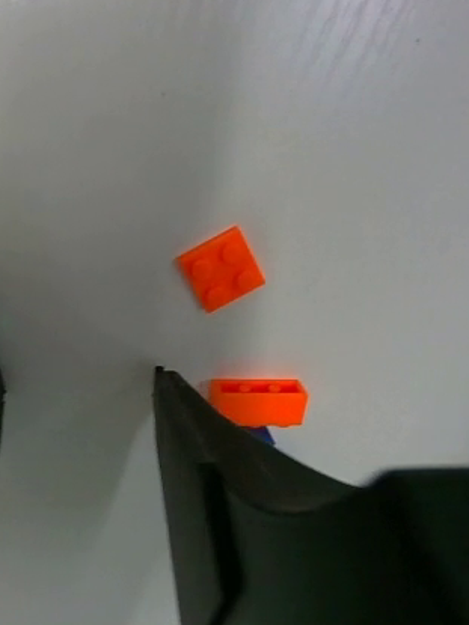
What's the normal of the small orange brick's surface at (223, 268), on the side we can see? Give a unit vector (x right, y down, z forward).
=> [0.26, 0.38, -0.89]
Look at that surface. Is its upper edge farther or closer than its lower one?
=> Closer.
